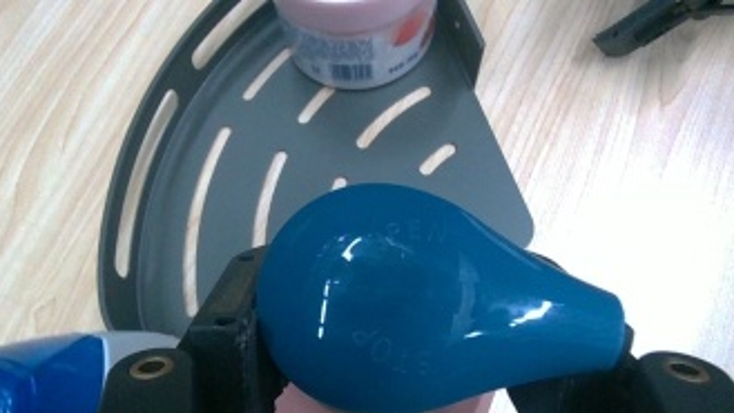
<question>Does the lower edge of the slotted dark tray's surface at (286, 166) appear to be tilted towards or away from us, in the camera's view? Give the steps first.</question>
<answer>Normal (right, down, forward): (-0.06, -0.37, -0.93)
Result: Towards us</answer>
